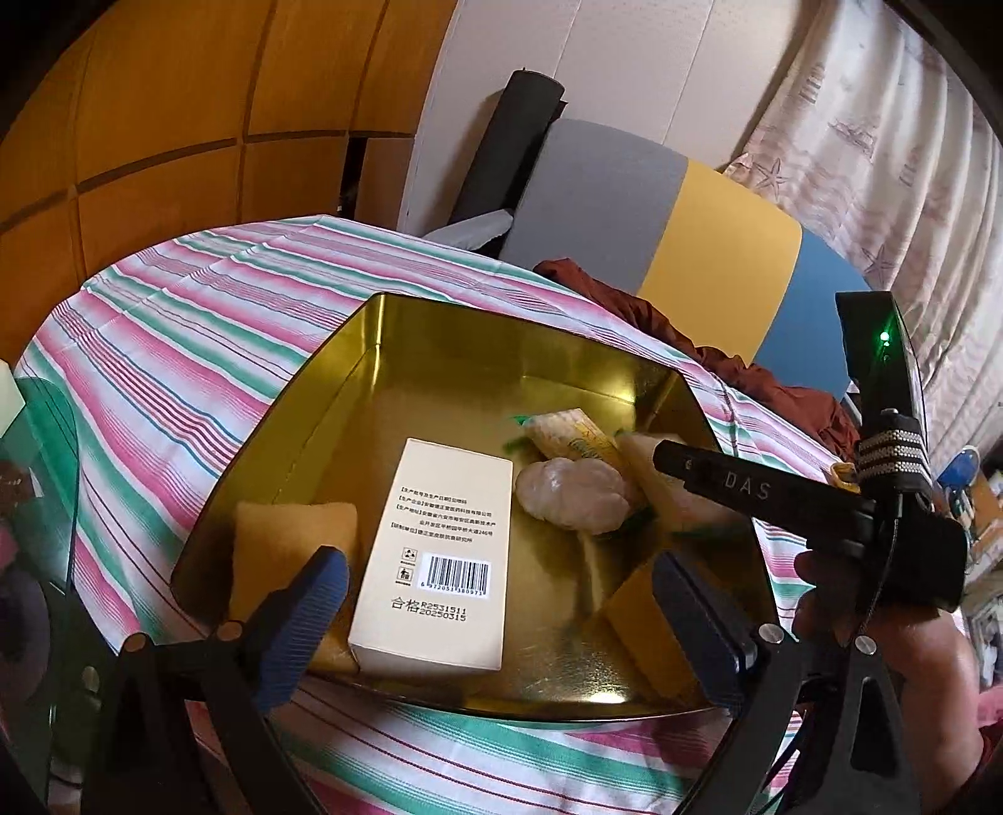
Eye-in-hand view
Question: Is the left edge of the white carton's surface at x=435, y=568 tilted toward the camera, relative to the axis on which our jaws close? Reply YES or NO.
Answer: YES

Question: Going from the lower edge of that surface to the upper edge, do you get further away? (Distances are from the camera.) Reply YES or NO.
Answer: YES

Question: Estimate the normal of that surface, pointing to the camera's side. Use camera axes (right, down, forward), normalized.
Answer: x=0.23, y=-0.77, z=-0.60

